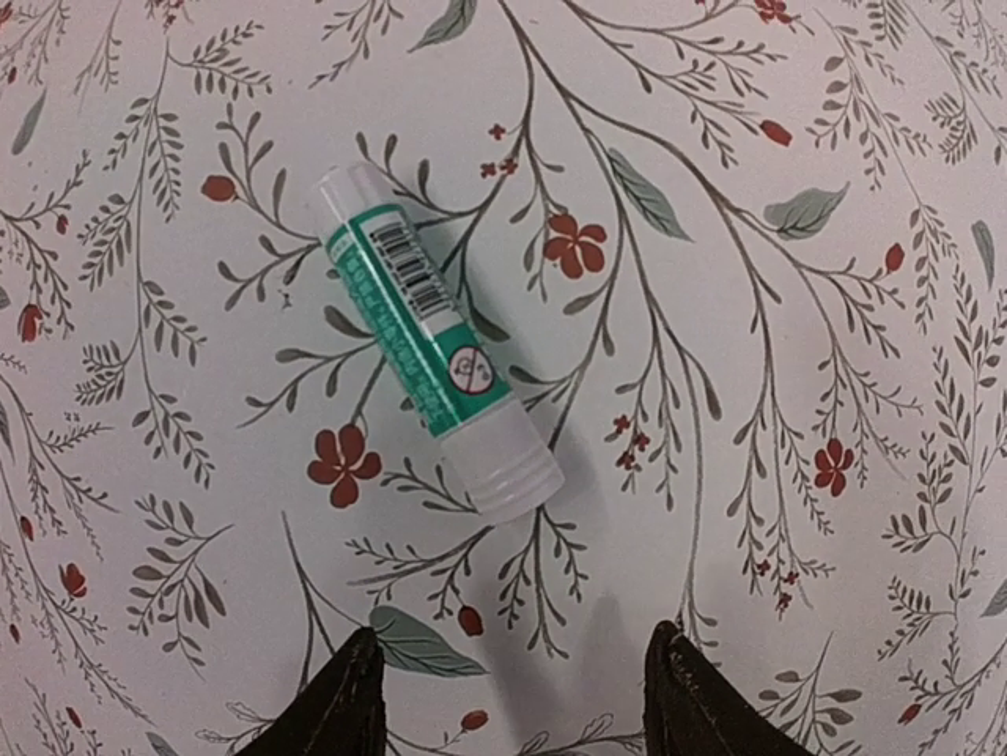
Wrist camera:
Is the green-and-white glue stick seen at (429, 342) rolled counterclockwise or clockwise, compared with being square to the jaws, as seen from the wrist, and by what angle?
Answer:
31° CCW
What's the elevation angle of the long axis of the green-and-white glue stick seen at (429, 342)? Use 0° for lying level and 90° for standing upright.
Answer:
3°
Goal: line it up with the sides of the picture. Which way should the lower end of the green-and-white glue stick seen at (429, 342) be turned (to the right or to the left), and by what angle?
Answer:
turn it 31° left
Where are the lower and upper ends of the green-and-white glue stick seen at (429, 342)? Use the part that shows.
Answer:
(532, 509) and (329, 172)
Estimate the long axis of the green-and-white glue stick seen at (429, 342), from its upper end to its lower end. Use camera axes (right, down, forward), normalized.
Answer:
(0.52, 0.85, 0.06)
